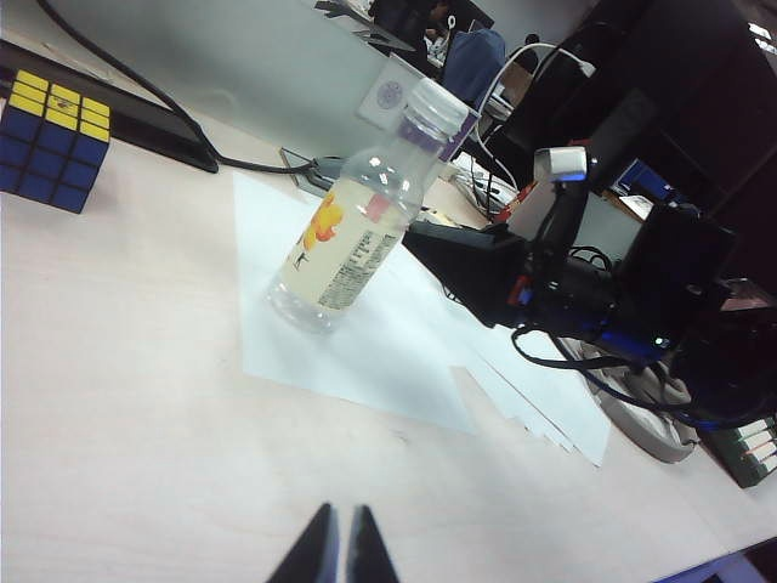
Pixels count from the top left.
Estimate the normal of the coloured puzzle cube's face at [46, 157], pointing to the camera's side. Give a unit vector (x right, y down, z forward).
[0.35, 0.65, -0.68]
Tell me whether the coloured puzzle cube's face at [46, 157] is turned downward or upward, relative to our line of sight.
downward
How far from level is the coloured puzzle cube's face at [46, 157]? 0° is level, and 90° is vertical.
90 degrees
